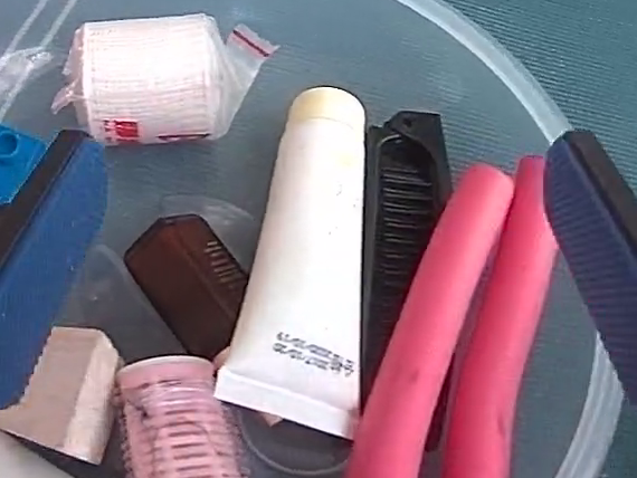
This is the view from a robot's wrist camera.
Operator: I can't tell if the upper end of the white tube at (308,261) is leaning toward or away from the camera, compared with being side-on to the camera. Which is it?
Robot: Away
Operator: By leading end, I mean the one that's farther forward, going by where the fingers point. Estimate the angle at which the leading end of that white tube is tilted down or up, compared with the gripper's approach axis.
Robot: 18° up
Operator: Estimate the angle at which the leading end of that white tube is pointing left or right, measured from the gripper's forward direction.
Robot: 7° right
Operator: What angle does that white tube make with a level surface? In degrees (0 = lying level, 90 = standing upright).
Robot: 9°
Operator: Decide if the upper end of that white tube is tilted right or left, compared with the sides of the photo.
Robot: Right
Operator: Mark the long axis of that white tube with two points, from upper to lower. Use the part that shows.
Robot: (333,87) and (282,433)
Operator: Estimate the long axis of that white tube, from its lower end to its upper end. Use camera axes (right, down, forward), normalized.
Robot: x=0.11, y=-0.83, z=0.54
